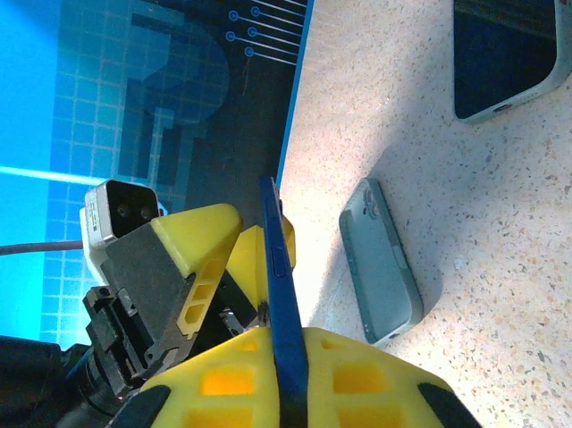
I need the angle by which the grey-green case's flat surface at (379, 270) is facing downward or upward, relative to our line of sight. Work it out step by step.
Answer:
Normal (right, down, forward): x=-0.96, y=-0.11, z=-0.26
Result: Upward by 5°
